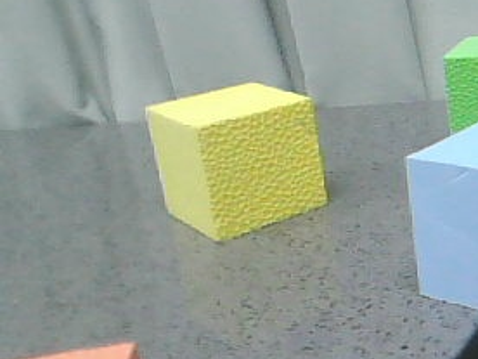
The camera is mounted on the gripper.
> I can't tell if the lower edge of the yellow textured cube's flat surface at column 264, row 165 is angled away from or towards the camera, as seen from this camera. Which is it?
Away
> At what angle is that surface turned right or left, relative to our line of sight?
28° right
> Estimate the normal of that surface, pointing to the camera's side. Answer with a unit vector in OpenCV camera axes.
x=0.43, y=0.25, z=-0.87
